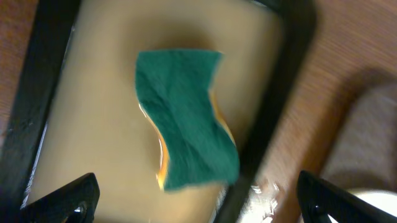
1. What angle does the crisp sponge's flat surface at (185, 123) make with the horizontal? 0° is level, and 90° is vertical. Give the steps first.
Normal (right, down, forward): x=0.15, y=0.14, z=-0.98
Up: x=0.17, y=0.16, z=-0.97
Result: 2 degrees
